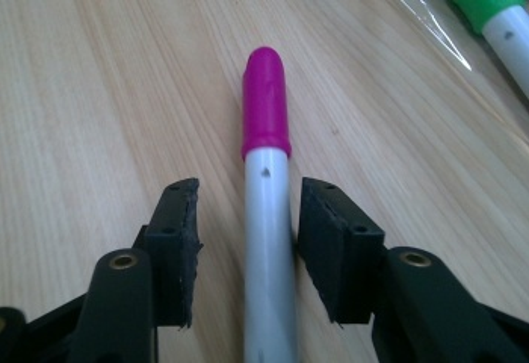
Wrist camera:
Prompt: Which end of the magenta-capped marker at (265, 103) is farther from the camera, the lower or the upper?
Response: upper

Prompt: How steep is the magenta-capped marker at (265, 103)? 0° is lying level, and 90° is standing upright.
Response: 4 degrees

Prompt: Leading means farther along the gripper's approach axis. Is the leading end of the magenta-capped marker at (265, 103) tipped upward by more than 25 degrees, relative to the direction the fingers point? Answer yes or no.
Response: yes

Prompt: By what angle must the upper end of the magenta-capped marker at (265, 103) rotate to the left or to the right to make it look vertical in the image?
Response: turn it right by 3 degrees

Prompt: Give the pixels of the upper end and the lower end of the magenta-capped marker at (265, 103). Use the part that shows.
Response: (262, 47) and (268, 156)

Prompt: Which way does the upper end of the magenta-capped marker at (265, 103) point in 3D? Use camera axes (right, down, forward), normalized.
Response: [-0.04, -0.89, 0.45]

